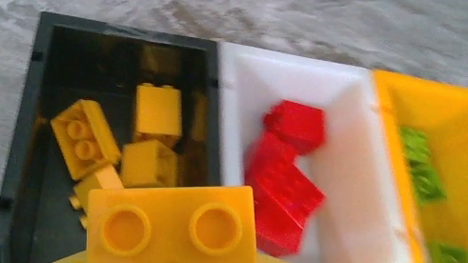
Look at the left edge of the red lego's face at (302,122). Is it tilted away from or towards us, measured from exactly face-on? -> Towards
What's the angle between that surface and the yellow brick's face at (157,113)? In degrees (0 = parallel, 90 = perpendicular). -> 1 degree
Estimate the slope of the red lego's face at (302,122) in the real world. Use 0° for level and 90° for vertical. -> 2 degrees
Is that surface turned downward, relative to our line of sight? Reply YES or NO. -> NO
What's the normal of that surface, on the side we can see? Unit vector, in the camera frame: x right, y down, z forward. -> [0.37, -0.36, -0.85]
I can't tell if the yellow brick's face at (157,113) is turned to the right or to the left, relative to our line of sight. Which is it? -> Right
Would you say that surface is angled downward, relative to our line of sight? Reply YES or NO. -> NO
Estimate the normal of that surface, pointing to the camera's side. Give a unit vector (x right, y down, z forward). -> [0.38, -0.39, -0.84]
